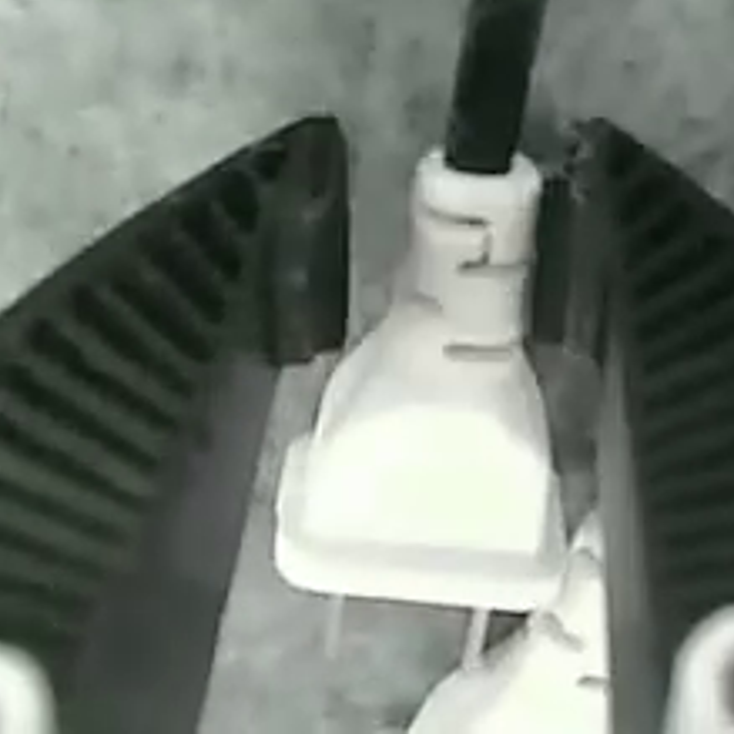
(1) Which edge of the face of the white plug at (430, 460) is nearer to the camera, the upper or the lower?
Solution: upper
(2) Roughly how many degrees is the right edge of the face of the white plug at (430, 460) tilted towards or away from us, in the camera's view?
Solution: 4 degrees towards
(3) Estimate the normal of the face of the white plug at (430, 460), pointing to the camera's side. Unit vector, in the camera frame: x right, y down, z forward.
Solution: [-0.10, 0.52, -0.85]
